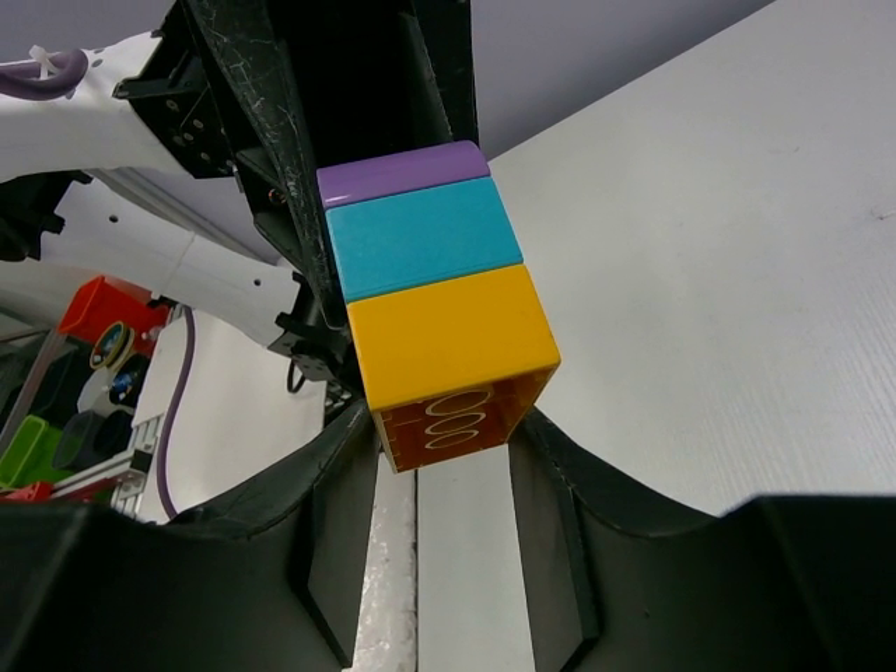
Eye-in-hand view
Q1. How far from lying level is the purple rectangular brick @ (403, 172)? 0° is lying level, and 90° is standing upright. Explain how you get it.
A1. Ends: left (320, 190); right (486, 155)
Axis, right to left (right, down, forward): (-0.96, 0.24, -0.12)
Up: (-0.56, -0.46, -0.69)
Result: 31 degrees.

